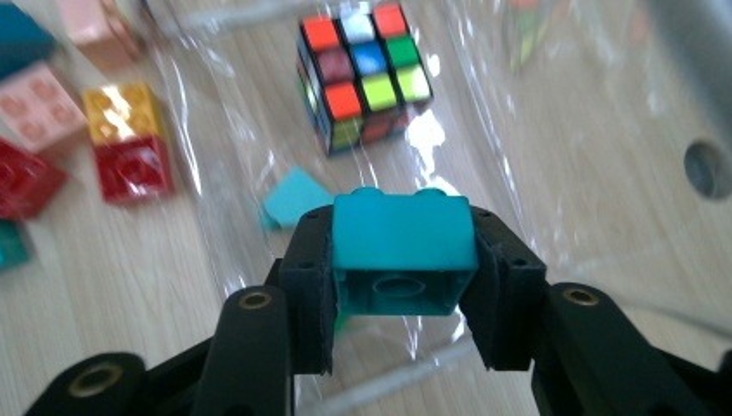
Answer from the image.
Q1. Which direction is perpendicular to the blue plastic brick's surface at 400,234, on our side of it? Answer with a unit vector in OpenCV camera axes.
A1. [-0.05, -0.57, -0.82]

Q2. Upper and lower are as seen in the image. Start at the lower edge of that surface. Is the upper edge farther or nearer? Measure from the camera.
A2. Farther

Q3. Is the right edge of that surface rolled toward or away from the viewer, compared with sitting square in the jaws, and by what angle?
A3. Toward by 4 degrees

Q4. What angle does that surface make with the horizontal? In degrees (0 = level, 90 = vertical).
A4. 29 degrees

